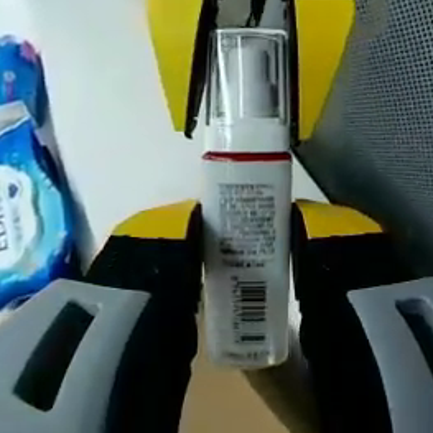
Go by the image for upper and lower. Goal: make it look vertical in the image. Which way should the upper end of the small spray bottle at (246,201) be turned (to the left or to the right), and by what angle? 0°
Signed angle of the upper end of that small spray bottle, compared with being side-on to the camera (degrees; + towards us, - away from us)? 10
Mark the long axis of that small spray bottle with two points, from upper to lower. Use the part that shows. (247,30) and (245,367)
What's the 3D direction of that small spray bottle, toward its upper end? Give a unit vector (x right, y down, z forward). x=0.01, y=-0.98, z=-0.18
